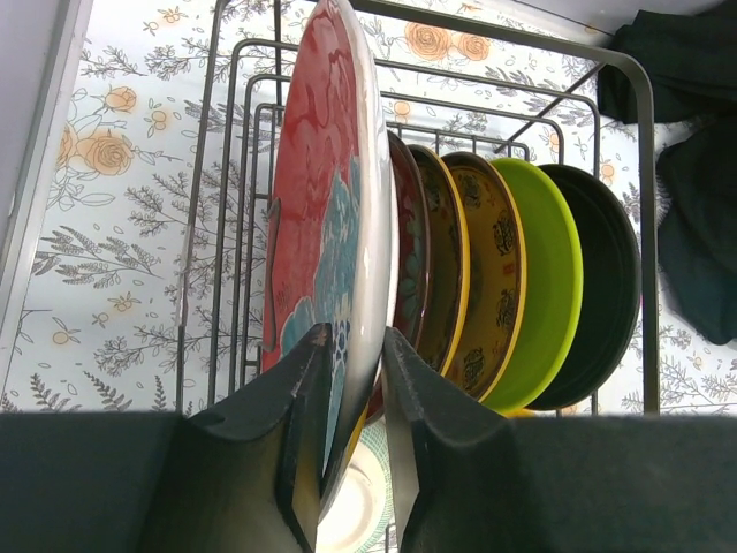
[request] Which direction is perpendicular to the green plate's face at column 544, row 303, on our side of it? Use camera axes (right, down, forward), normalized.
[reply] [-0.70, -0.16, -0.69]
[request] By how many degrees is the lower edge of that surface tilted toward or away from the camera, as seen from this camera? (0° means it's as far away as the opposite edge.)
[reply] 7° toward
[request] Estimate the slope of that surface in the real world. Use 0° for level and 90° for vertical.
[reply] 60°
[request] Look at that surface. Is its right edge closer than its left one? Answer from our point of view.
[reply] yes
